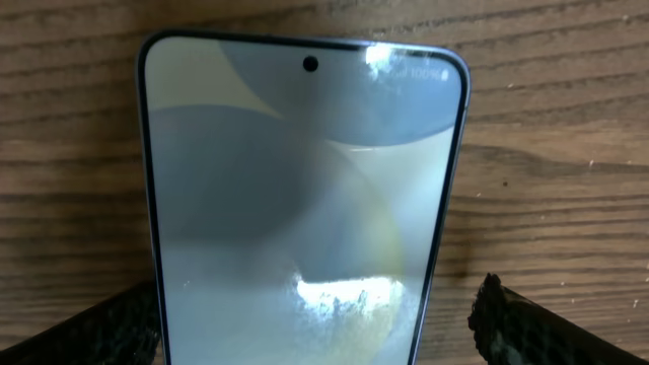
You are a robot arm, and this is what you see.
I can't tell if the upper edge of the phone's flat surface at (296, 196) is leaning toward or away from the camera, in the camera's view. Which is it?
toward
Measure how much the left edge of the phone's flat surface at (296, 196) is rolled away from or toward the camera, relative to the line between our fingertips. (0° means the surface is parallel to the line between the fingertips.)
toward by 6 deg
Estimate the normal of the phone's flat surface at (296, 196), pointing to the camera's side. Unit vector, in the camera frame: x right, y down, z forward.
(0.11, 0.31, -0.95)
